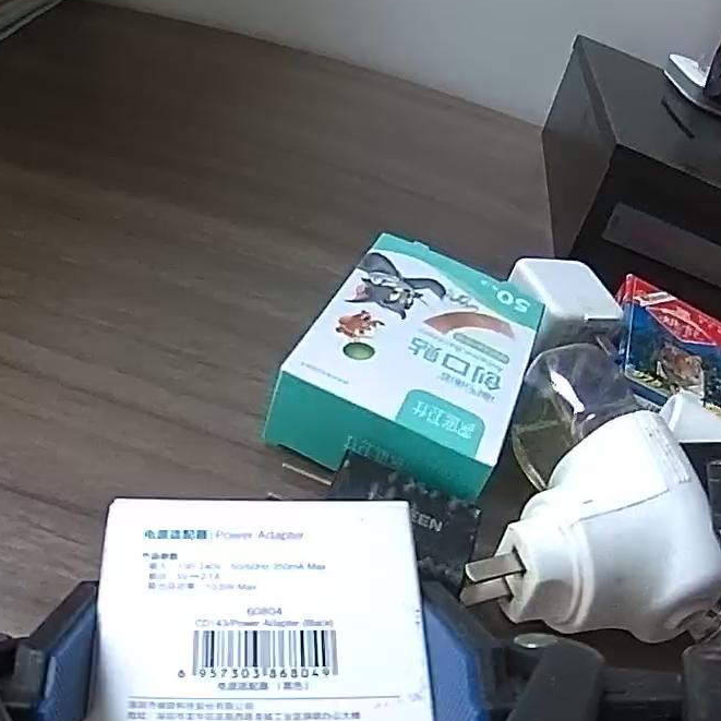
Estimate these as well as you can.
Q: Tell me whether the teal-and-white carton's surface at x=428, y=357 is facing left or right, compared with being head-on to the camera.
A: Right
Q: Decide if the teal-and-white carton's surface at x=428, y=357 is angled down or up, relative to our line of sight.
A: Up
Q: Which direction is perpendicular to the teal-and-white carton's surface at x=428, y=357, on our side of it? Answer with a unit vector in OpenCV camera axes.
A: [0.26, -0.73, -0.63]
